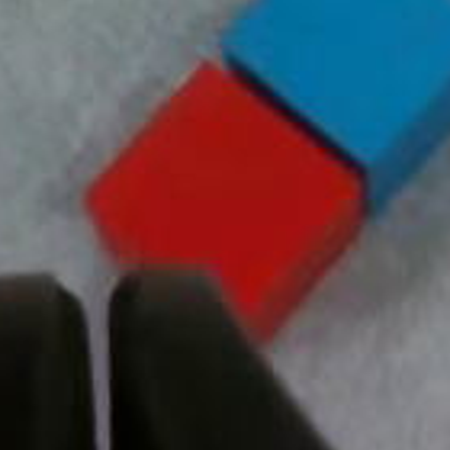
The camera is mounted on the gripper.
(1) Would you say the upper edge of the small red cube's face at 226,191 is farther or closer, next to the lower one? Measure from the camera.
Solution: Farther.
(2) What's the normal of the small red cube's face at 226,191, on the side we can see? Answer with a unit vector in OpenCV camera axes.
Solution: (-0.07, -0.23, -0.97)
